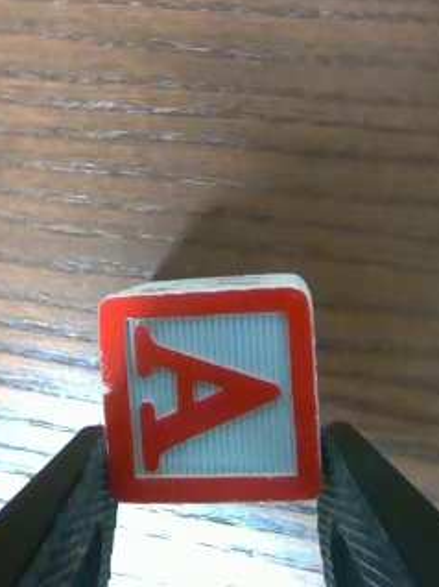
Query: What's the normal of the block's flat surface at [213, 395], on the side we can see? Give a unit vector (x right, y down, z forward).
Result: [-0.04, 0.05, -1.00]
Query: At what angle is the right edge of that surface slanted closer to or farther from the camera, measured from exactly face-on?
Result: 3 degrees closer.
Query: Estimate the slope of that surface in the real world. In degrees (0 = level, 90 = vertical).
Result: 4 degrees.
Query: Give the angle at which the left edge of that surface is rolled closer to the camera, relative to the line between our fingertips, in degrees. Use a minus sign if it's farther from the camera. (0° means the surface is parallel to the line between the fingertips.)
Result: -3
